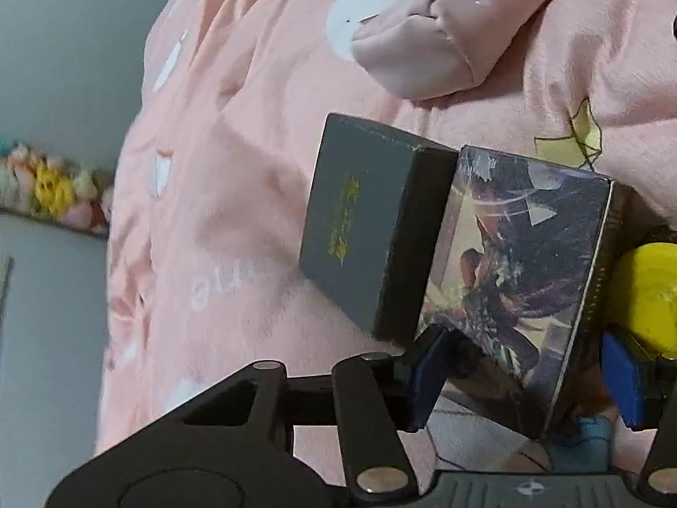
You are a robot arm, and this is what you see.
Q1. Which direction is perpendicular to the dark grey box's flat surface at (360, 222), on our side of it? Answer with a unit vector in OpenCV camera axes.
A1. [-0.86, -0.03, -0.51]

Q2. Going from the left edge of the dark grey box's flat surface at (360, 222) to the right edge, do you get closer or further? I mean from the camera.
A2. Closer.

